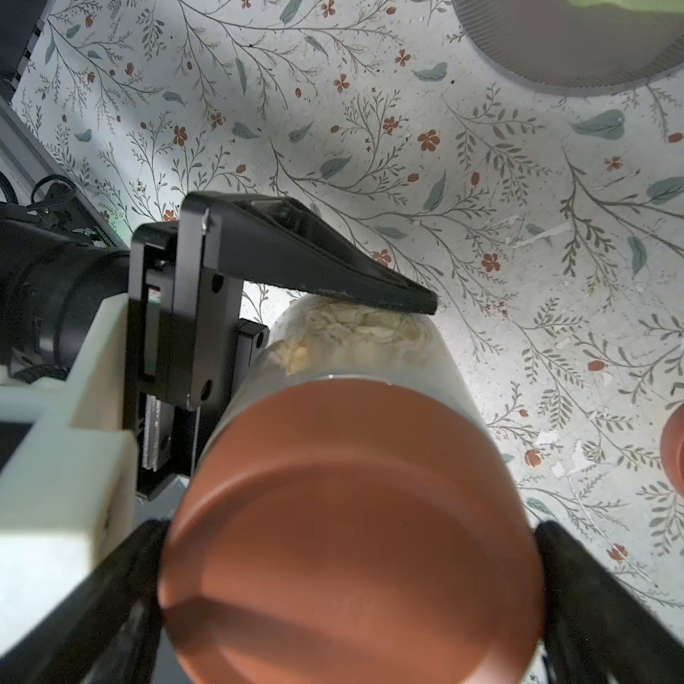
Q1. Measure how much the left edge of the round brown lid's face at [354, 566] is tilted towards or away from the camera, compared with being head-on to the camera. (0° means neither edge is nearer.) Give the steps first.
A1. Normal (right, down, forward): x=-0.04, y=0.24, z=-0.97
Result: Away by 1°.

